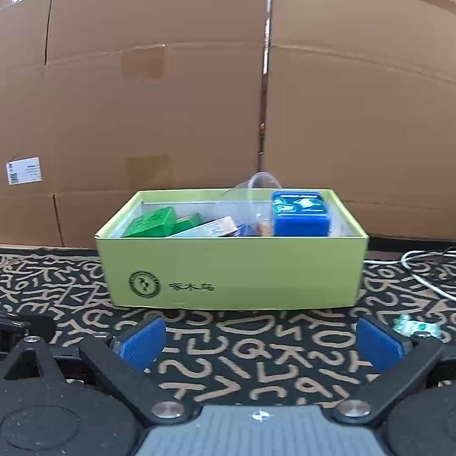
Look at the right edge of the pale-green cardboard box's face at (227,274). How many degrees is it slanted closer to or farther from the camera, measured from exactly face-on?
7° closer to the camera
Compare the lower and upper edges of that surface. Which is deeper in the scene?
The lower edge
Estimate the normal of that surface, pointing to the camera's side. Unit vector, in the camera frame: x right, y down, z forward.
(-0.10, 0.36, -0.93)
